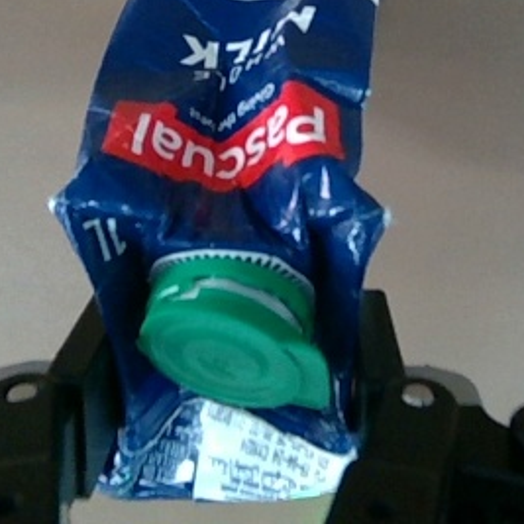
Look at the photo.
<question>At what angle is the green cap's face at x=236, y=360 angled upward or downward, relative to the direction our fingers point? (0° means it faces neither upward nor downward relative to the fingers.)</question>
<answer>26° down</answer>
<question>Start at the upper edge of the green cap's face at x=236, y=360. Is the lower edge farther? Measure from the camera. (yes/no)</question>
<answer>yes</answer>
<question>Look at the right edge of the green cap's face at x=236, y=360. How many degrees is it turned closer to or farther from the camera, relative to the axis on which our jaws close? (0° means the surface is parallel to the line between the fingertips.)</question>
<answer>9° closer</answer>
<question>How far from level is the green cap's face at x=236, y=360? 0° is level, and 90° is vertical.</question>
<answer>4°</answer>
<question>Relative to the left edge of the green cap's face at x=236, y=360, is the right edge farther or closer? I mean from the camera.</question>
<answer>closer</answer>
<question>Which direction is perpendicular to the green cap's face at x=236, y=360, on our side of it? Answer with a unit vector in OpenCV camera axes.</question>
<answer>[-0.17, 0.74, -0.65]</answer>
